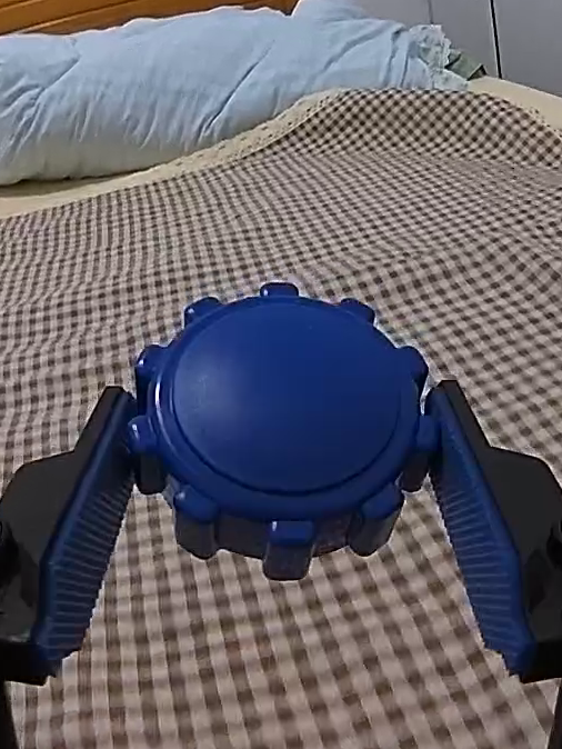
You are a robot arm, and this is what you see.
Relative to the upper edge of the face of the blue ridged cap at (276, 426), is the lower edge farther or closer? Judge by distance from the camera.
closer
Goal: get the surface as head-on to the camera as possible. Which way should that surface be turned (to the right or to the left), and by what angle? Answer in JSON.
{"turn": "left", "degrees": 3}
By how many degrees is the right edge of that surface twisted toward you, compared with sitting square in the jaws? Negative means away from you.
-3
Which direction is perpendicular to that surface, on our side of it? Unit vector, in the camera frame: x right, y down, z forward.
x=0.05, y=-0.53, z=-0.85
